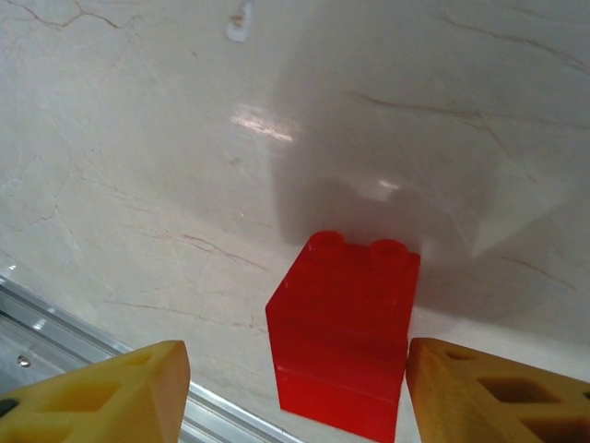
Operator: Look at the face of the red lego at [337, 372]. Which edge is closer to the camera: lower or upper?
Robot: The upper edge
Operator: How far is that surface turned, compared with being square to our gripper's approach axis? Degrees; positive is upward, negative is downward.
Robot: -7
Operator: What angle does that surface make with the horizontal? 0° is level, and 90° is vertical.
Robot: 2°
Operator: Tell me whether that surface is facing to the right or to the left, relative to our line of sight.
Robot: To the left
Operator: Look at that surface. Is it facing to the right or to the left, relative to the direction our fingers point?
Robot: To the left
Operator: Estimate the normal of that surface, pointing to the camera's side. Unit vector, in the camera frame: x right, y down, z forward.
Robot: x=-0.34, y=0.51, z=-0.79
